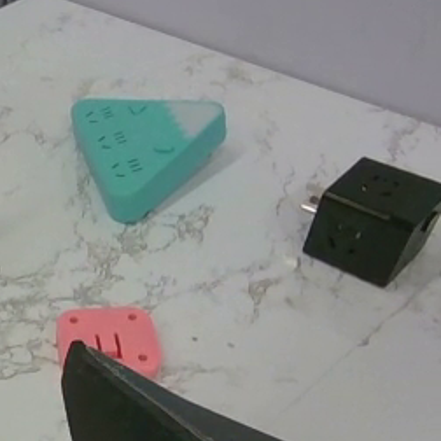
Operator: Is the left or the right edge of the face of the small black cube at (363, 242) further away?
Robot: the left edge
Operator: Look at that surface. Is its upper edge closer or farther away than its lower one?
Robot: closer
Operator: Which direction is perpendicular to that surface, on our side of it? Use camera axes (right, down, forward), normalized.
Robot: x=-0.47, y=0.50, z=-0.72
